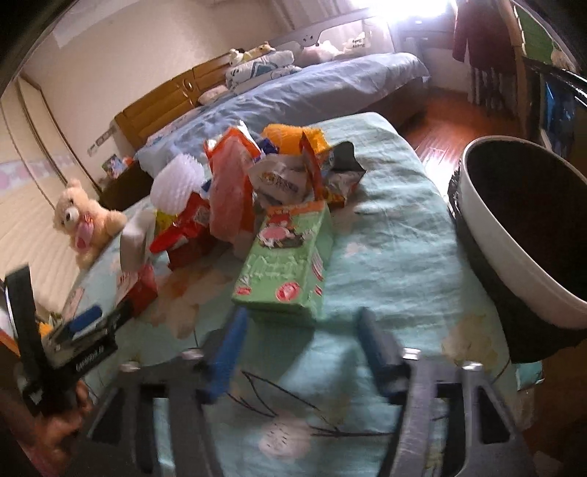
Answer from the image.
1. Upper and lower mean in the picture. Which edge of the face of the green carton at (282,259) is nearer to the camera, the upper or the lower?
the lower edge
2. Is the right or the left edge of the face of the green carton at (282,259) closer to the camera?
the right edge
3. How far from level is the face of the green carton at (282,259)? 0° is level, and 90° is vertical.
2°
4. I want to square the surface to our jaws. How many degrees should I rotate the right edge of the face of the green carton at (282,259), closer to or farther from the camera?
turn it farther from the camera by 19°
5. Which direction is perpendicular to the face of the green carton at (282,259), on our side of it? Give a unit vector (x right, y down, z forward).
[-0.33, -0.64, -0.70]
